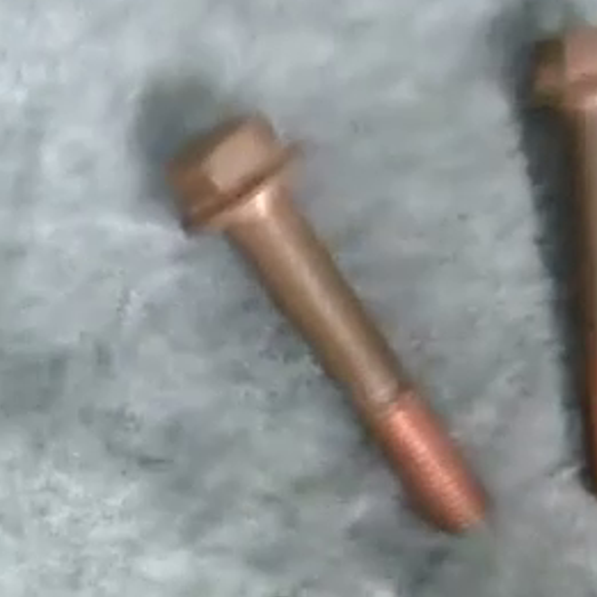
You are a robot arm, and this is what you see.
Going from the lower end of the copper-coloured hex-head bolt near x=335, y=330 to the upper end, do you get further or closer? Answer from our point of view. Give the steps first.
Ends: upper x=202, y=136; lower x=473, y=527
Axis, lower to upper (right, down, forward): x=-0.56, y=-0.81, z=-0.19
Result: closer
